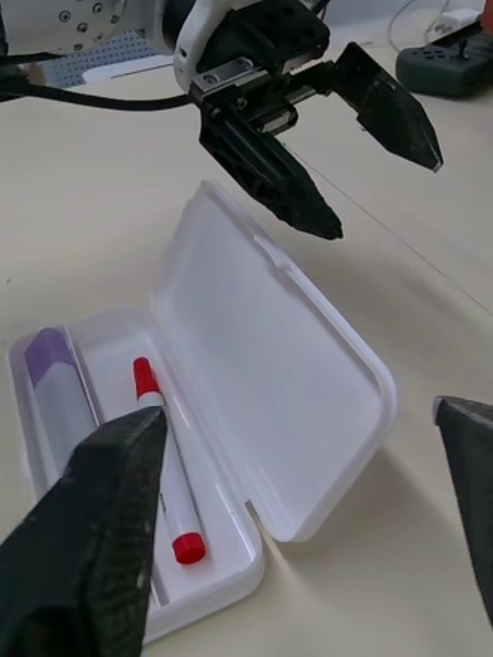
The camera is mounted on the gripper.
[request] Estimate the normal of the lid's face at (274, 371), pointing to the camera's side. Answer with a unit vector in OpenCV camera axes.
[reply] x=-0.81, y=-0.14, z=-0.57
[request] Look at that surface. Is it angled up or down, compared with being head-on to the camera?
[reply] Up
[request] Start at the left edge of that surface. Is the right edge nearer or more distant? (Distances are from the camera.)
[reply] Nearer
